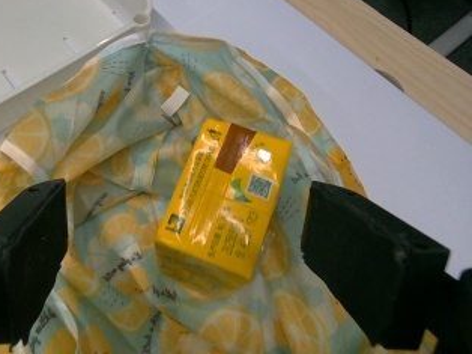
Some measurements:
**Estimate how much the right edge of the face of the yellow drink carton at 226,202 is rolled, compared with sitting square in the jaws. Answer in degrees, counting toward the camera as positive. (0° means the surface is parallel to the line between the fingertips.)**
2

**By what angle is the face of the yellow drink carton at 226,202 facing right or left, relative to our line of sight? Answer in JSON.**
{"direction": "right", "degrees": 11}

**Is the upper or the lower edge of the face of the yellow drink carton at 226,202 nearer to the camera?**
The lower edge

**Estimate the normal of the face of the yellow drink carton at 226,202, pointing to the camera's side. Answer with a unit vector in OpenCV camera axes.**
x=0.20, y=-0.40, z=-0.89

